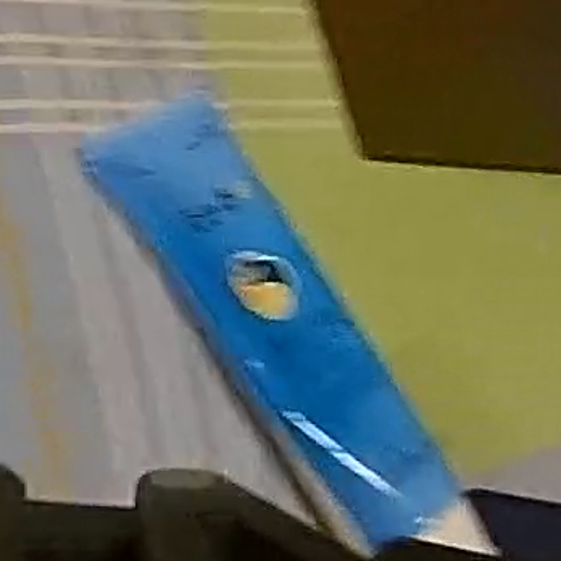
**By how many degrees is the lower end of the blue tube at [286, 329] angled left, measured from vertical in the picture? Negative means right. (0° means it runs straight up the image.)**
-33

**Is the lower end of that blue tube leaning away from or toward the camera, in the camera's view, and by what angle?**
8 degrees toward

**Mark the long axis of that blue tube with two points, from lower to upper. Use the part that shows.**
[424, 560] and [131, 105]

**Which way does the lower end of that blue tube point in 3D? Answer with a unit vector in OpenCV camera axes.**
x=0.58, y=0.80, z=-0.16

